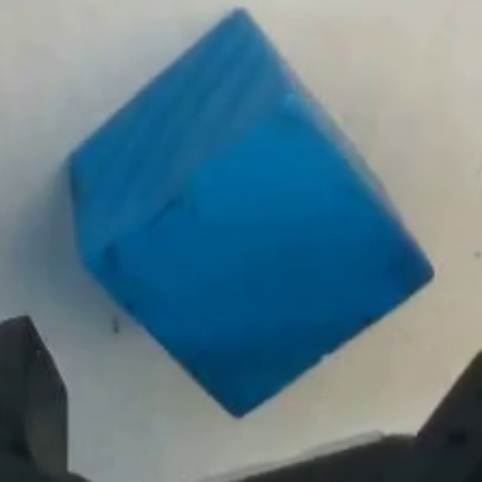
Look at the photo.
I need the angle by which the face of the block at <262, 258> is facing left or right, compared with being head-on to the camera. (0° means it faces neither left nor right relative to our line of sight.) 9 deg right
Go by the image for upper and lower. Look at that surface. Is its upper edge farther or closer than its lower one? Closer
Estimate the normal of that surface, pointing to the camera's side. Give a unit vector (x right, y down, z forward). x=0.12, y=0.55, z=-0.83
